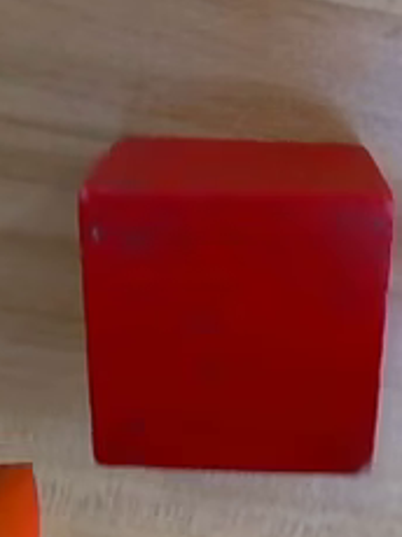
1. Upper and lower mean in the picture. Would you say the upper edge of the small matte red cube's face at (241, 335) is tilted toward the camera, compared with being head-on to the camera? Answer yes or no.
yes
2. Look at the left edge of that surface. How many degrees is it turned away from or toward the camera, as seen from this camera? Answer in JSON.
{"direction": "away", "degrees": 1}
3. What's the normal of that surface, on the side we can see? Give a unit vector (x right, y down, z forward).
x=-0.05, y=0.30, z=-0.95
